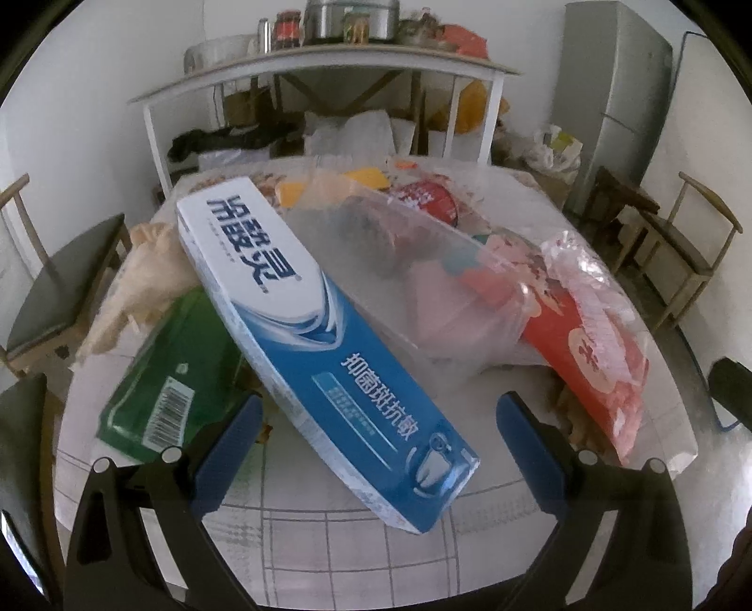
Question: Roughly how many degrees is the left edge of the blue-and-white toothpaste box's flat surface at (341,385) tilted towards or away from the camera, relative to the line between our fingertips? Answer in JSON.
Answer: {"direction": "towards", "degrees": 18}

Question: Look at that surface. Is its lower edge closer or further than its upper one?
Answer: closer

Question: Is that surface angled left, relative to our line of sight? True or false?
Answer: false

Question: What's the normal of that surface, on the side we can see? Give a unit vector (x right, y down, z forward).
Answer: x=0.33, y=-0.40, z=-0.85

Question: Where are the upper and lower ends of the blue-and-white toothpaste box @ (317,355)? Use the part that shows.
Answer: (206,182) and (449,514)

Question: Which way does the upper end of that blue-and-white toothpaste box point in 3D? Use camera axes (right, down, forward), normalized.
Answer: x=-0.61, y=-0.78, z=0.12

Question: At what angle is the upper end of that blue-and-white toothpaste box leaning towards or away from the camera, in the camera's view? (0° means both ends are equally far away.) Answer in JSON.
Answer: {"direction": "away", "degrees": 10}

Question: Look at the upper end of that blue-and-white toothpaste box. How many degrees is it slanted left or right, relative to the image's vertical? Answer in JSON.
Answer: {"direction": "left", "degrees": 36}

